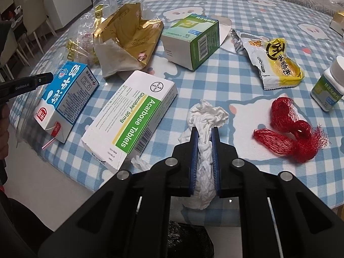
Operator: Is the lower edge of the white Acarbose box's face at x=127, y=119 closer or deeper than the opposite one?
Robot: Closer
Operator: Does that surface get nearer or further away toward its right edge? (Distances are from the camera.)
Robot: Nearer
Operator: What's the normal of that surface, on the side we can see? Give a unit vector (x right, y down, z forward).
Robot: (-0.16, -0.41, -0.90)
